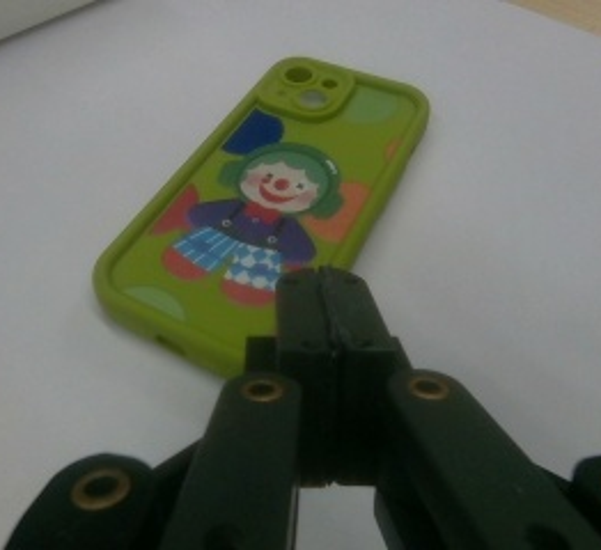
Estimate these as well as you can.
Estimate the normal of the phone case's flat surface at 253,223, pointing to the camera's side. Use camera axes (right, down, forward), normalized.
(0.02, -0.58, -0.81)
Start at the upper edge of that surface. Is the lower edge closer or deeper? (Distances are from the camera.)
closer
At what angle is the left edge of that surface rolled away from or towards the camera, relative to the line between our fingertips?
away by 2°
